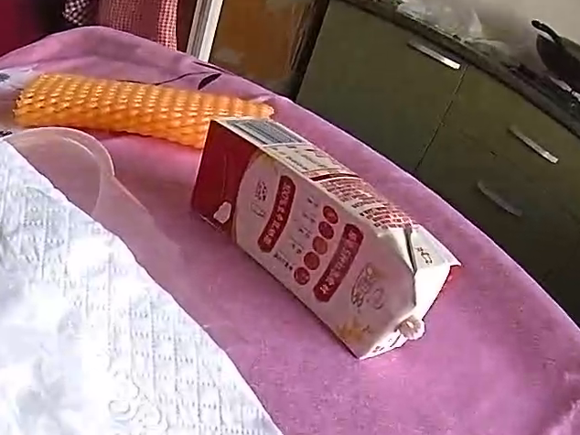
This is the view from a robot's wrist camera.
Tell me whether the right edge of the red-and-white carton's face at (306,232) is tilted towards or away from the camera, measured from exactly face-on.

towards

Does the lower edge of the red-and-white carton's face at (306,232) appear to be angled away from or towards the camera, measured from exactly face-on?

away

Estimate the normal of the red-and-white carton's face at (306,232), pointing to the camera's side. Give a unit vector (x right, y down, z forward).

(-0.64, 0.12, -0.76)

